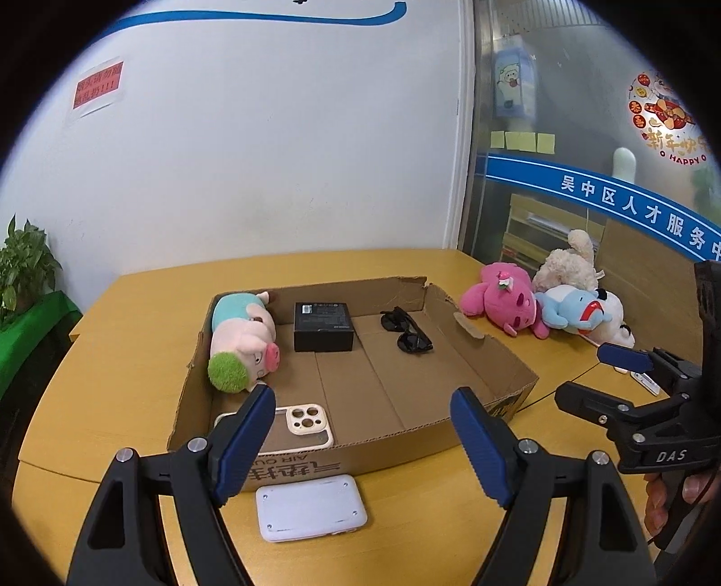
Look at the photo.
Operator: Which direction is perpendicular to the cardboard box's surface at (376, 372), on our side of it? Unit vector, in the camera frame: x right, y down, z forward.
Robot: (0.07, -0.89, -0.45)
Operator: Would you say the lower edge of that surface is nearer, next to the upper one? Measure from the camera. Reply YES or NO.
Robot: YES
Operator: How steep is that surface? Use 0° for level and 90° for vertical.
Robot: 1 deg
